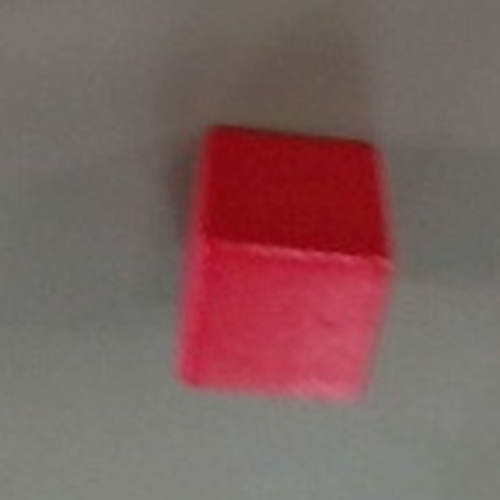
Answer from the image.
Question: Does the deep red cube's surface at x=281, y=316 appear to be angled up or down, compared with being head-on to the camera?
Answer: Down.

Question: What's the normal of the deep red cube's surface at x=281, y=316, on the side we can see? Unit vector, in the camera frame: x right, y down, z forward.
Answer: [-0.03, 0.66, -0.75]

